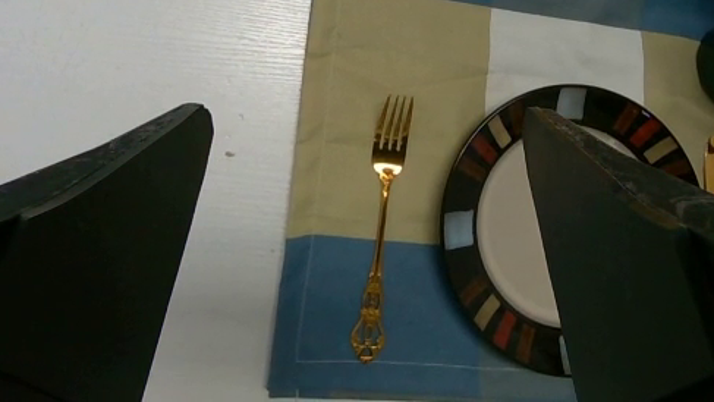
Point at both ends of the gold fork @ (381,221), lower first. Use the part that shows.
(366,363) and (395,95)
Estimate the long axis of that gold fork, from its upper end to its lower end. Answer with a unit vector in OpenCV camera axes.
x=-0.11, y=0.99, z=0.12
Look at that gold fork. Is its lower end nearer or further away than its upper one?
further away
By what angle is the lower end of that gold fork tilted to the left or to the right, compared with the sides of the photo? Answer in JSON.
{"direction": "left", "degrees": 6}
